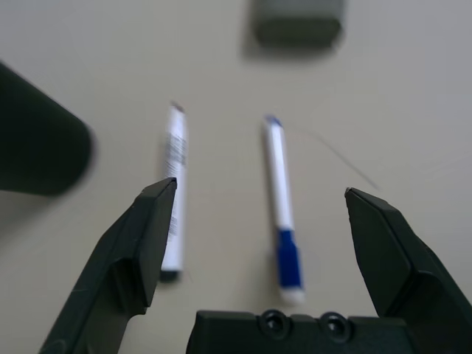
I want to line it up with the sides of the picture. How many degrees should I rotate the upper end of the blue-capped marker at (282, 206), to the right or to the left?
Turn it right by 6°.
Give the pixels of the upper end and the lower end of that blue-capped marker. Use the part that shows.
(273, 115) and (292, 304)
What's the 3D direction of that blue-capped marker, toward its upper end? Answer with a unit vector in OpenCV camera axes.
(-0.07, -0.97, 0.23)
